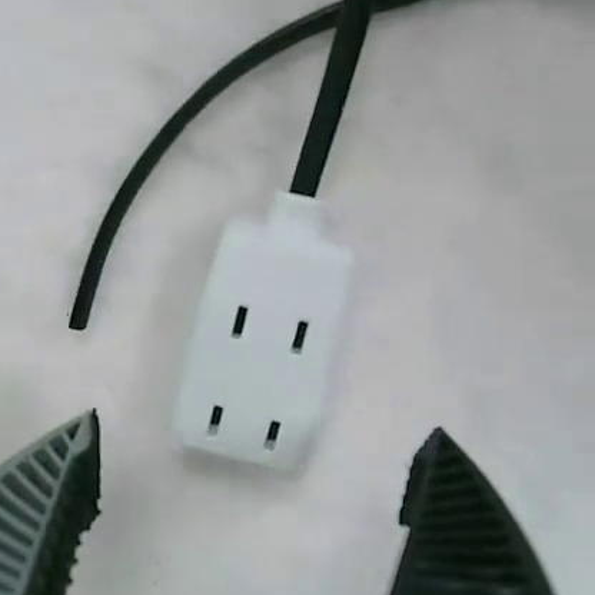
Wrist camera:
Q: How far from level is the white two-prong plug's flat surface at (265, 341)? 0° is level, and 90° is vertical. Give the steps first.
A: Normal (right, down, forward): (0.01, 0.16, -0.99)
Up: (-0.01, 0.18, -0.98)
Result: 2 deg
